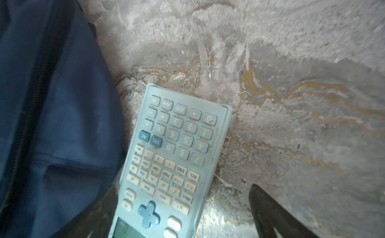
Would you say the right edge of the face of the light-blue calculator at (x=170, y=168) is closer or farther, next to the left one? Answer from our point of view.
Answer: closer
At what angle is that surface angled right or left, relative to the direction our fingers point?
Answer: 22 degrees left
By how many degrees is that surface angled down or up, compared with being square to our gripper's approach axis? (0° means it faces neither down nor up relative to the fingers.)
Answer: 32 degrees up
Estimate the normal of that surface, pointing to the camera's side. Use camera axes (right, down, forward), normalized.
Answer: [-0.25, -0.07, -0.97]
